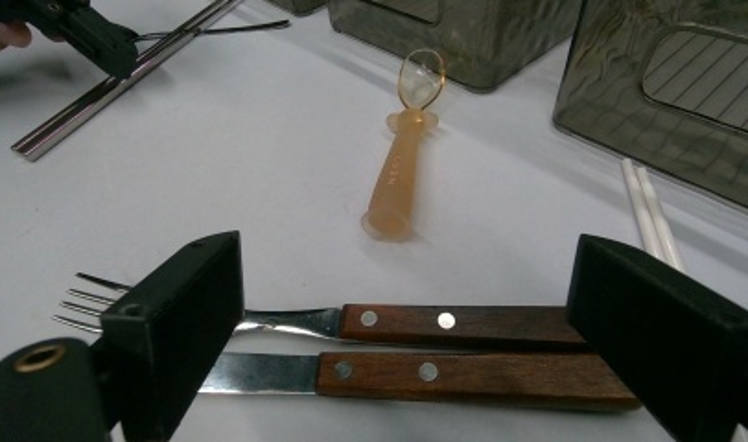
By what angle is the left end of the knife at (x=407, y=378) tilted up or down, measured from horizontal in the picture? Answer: 2° up
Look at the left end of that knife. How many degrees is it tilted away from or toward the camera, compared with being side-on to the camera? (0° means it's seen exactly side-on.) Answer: 5° away
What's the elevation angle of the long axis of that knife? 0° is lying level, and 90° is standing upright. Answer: 2°
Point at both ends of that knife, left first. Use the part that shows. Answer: (x=203, y=371) and (x=635, y=383)
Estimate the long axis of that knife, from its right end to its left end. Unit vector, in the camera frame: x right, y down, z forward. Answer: (-0.99, 0.04, 0.15)
